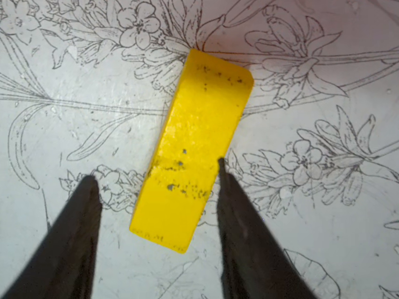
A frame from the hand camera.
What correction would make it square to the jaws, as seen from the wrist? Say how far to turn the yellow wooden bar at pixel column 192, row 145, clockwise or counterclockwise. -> turn it CCW by 17 degrees
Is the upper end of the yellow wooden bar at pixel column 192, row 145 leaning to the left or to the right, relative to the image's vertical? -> right
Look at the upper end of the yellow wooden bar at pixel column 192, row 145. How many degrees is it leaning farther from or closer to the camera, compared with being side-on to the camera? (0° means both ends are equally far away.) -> closer by 32 degrees
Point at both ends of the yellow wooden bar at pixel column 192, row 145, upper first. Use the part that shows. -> column 221, row 59 and column 158, row 247
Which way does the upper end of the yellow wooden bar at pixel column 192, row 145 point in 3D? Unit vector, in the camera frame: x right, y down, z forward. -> x=0.33, y=-0.80, z=-0.50
